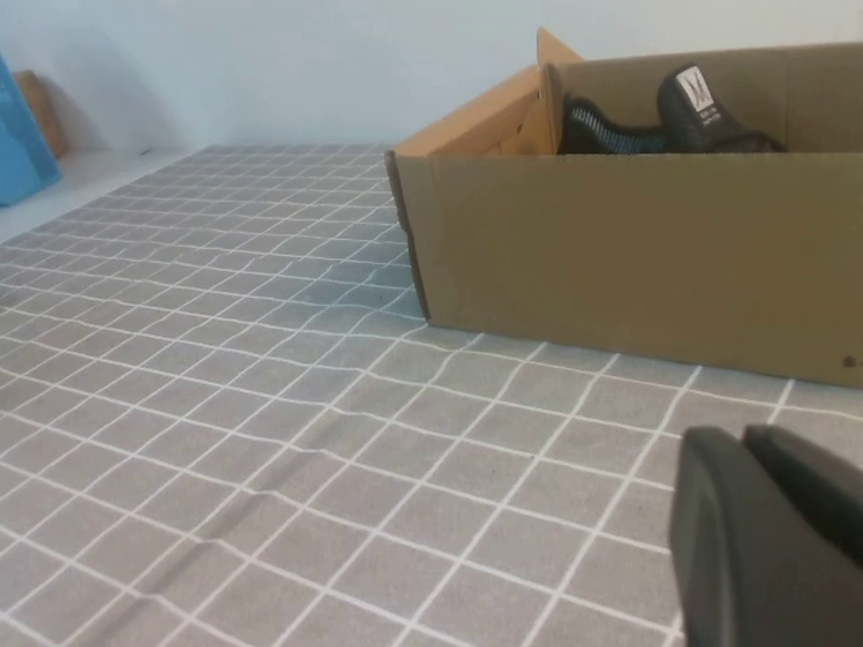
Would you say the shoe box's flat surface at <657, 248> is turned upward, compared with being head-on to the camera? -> No
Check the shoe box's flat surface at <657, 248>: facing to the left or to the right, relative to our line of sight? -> Left
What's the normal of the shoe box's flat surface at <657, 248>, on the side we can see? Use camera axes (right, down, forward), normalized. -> [-0.54, 0.53, -0.65]
